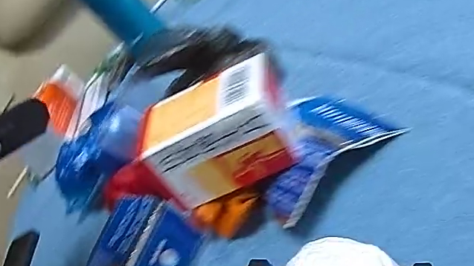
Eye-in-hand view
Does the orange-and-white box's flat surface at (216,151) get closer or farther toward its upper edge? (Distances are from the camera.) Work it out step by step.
Normal (right, down, forward): x=-0.04, y=0.59, z=-0.81
Result: Closer
